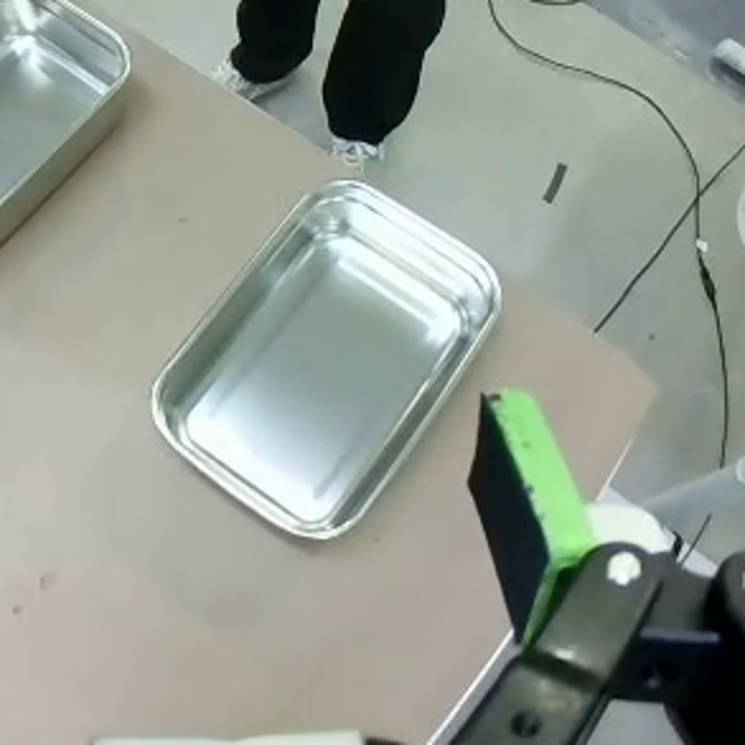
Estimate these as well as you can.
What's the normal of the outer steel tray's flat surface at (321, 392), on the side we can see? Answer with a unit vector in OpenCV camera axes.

[0.16, -0.27, -0.95]

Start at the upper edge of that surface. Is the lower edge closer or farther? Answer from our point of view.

closer

